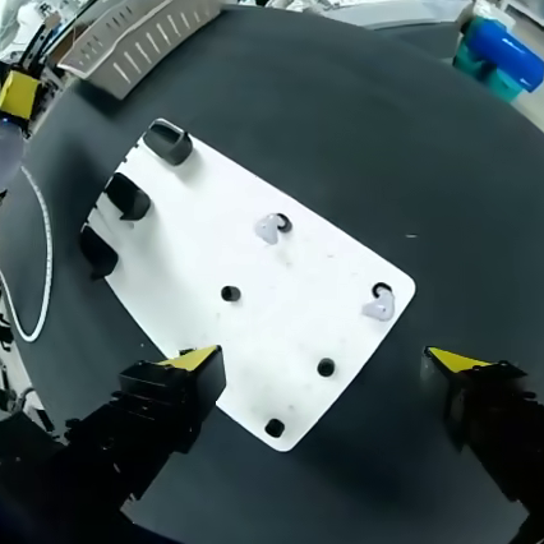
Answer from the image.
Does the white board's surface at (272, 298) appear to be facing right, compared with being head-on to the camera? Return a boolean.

False

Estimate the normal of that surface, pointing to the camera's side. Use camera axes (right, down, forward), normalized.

(-0.26, -0.12, -0.96)

